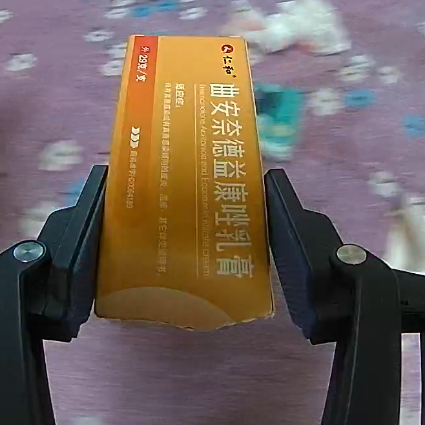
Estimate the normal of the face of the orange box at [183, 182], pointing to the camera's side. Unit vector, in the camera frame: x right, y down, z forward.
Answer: [0.12, -0.41, -0.91]
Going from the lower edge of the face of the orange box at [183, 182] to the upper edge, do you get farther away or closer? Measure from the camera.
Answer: farther away
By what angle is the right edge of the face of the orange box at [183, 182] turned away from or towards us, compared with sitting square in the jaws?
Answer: 3 deg away
